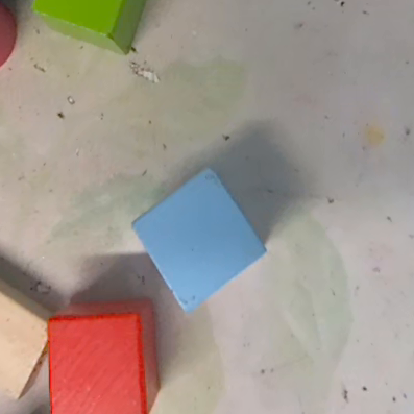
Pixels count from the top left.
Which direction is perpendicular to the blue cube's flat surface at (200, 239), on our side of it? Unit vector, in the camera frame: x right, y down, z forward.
[-0.04, 0.01, -1.00]
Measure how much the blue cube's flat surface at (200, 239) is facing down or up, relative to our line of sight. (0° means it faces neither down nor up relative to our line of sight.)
down by 3 deg
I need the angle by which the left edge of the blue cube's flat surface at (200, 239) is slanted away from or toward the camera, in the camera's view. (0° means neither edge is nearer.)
away by 3 deg
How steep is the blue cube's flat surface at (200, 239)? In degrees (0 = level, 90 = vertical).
0 deg
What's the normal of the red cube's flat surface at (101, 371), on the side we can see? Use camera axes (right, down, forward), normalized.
[-0.03, 0.03, -1.00]
